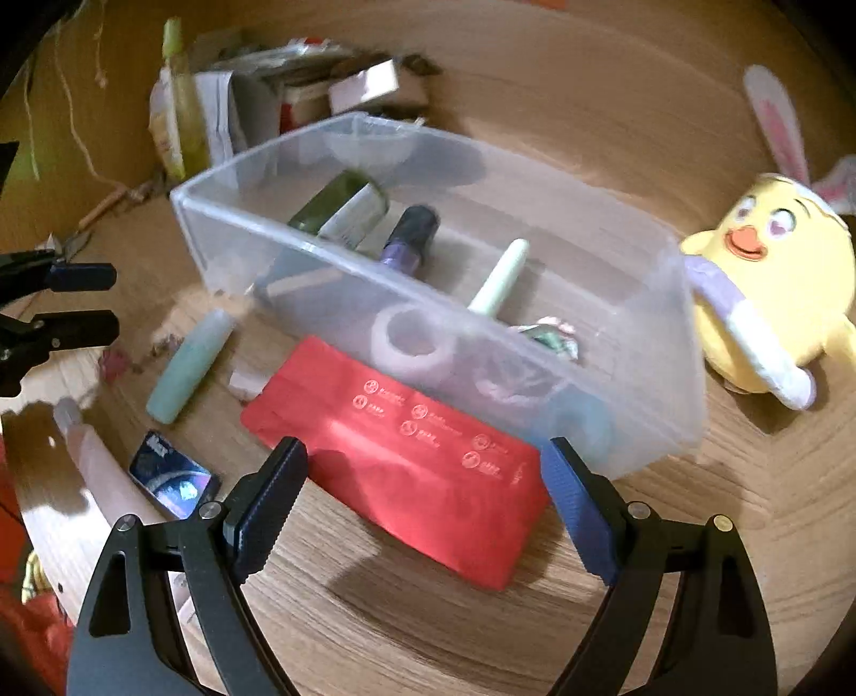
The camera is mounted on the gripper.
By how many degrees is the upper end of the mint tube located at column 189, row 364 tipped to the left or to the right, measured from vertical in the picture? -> 33° to the right.
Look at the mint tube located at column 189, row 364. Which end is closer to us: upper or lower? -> The lower end.
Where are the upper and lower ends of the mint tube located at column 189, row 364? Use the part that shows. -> column 227, row 310 and column 156, row 421
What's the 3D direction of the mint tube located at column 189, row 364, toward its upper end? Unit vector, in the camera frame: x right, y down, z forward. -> [0.24, -0.76, 0.60]
